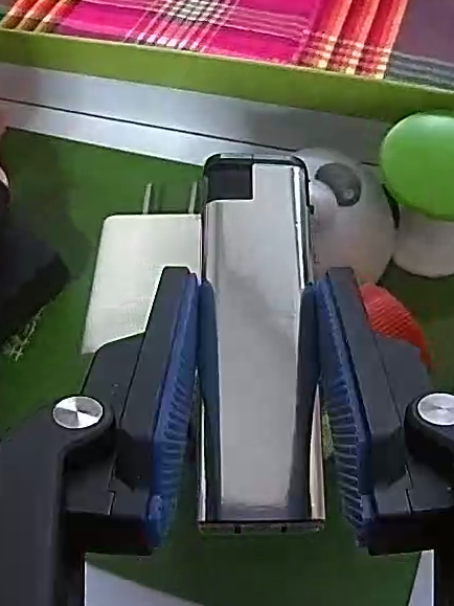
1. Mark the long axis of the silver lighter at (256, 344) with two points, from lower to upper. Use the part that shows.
(266, 530) and (246, 155)
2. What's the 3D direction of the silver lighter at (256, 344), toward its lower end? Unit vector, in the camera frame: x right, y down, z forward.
[0.03, 0.93, -0.38]
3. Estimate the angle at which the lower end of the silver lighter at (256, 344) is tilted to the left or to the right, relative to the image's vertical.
3° right.
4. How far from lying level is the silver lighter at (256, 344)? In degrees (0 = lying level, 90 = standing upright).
4°.
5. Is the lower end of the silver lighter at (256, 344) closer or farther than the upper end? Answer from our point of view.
Closer.
